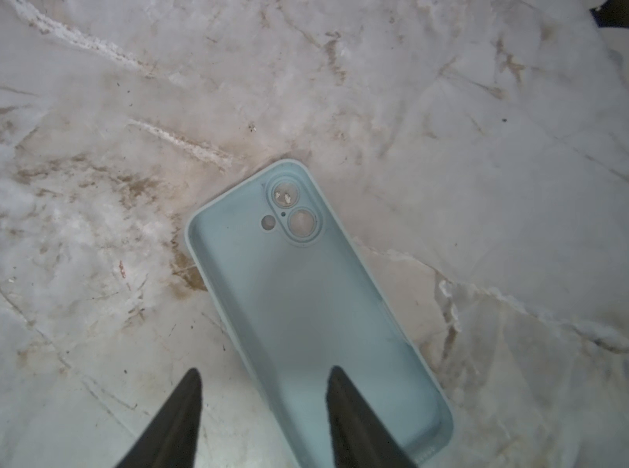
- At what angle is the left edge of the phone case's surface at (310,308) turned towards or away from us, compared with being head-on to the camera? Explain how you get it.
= Normal (right, down, forward): [0.15, -0.19, -0.97]
Result: 8 degrees towards us
